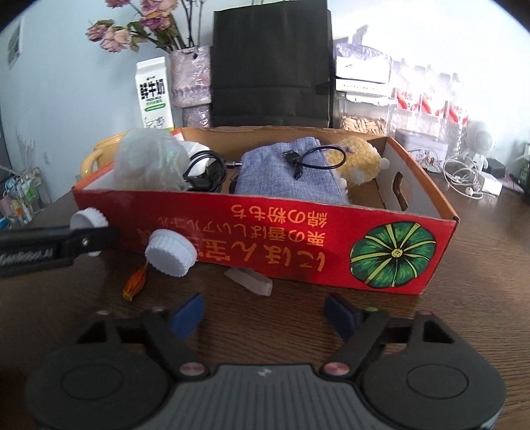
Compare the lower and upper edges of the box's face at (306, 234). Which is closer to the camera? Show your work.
Normal (right, down, forward): x=-0.23, y=0.54, z=-0.81
Result: upper

